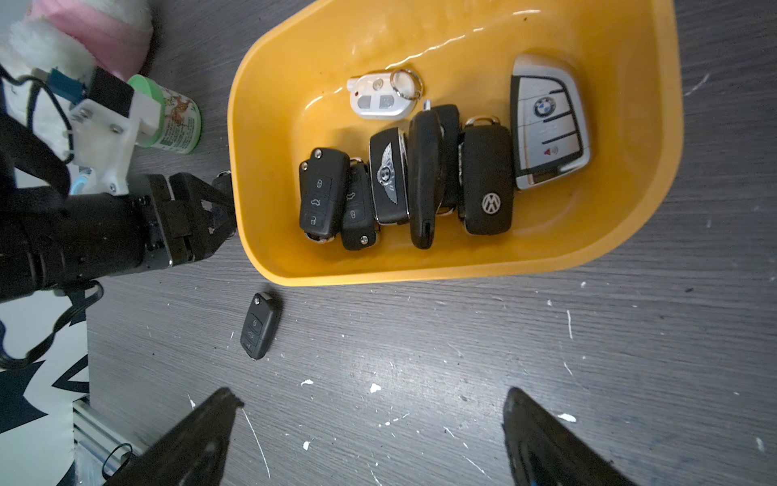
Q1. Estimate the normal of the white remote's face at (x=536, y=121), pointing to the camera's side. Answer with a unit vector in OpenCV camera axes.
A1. x=-0.40, y=0.00, z=-0.92

